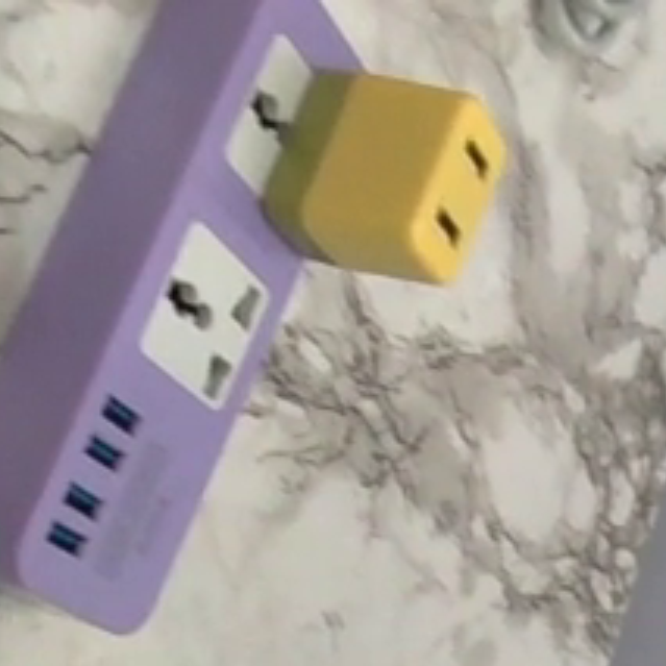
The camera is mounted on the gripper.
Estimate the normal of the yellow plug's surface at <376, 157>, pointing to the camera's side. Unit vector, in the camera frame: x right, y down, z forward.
(-0.46, -0.42, -0.78)

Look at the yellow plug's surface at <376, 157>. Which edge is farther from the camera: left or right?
Left

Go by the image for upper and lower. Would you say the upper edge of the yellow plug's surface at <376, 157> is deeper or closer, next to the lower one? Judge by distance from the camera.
Deeper

